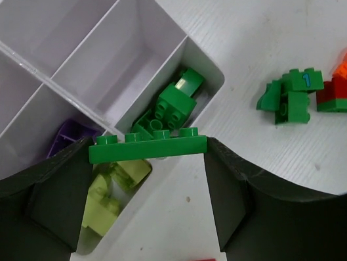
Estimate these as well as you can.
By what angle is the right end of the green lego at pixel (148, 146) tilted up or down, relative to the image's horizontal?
6 deg up.
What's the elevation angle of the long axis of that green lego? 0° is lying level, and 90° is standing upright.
5 deg.
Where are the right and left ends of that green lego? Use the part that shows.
(206, 140) and (89, 153)
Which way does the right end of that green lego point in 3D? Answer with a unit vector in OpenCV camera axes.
(0.98, -0.10, 0.14)
